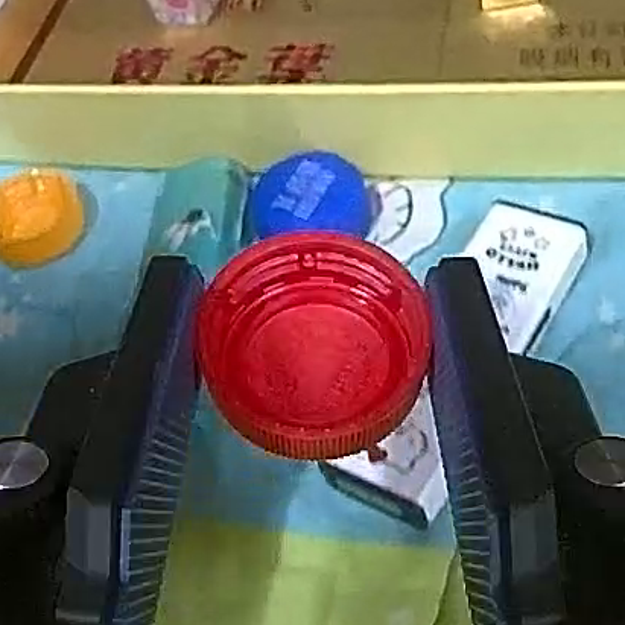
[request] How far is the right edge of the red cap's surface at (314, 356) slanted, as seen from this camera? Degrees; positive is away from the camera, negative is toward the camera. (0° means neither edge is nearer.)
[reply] -3
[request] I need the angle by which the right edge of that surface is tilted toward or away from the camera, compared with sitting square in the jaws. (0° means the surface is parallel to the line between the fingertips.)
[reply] 3 degrees toward
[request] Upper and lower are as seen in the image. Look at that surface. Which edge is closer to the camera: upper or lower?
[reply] lower
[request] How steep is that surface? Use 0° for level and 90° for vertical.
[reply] 24 degrees
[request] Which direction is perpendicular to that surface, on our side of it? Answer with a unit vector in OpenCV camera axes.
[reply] x=-0.05, y=-0.23, z=-0.97
